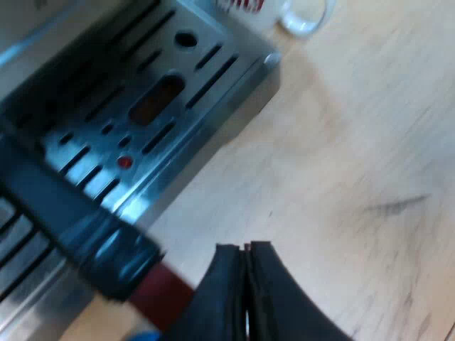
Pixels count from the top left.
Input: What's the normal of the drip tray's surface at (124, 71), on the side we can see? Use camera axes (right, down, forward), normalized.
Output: x=0.14, y=-0.35, z=-0.93
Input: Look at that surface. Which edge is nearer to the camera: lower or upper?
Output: Lower.
